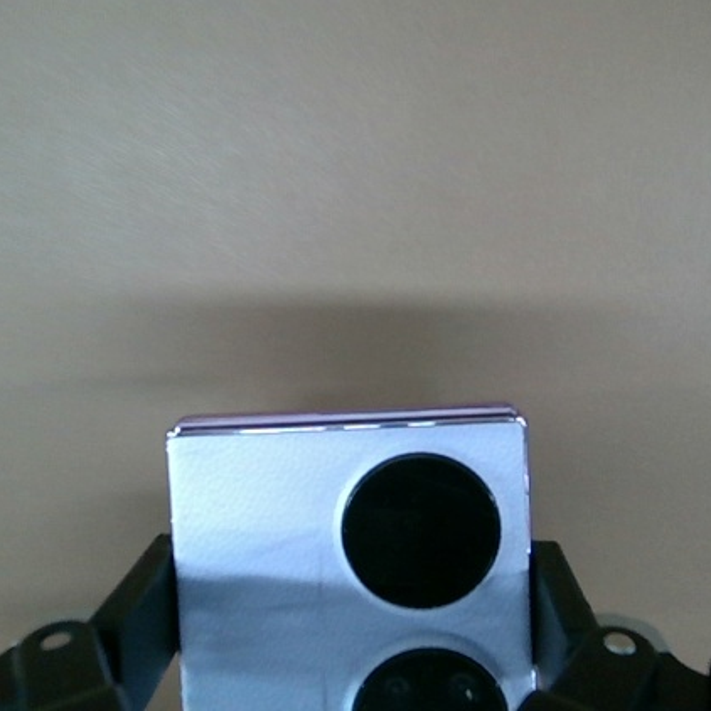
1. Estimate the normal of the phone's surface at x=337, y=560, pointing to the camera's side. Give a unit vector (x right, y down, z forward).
x=-0.11, y=0.10, z=-0.99
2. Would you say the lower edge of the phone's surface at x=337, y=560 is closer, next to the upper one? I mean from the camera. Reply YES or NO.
NO
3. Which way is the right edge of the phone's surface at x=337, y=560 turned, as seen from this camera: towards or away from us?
towards us
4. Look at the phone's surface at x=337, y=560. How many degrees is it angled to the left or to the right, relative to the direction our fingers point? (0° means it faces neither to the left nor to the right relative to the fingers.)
to the left by 2 degrees
